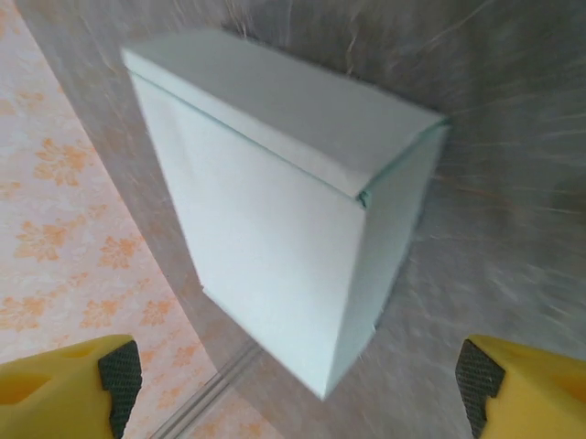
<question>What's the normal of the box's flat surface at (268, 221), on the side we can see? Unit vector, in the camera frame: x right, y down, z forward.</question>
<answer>(-0.66, 0.54, -0.52)</answer>
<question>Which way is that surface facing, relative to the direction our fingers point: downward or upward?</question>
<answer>Down.</answer>
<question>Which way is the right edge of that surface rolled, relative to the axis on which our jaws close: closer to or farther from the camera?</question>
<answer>Closer.</answer>
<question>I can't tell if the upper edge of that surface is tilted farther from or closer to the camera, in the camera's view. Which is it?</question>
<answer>Closer.</answer>
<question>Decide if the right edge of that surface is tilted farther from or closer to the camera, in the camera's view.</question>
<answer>Closer.</answer>
